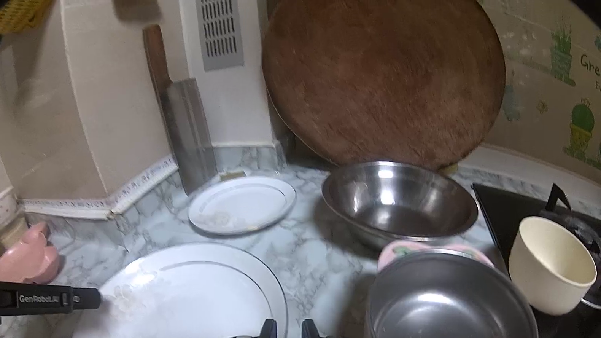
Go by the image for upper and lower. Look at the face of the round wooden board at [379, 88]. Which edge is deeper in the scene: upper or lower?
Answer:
the lower edge
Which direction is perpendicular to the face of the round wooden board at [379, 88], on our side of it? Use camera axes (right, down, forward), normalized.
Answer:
x=-0.18, y=0.43, z=-0.88
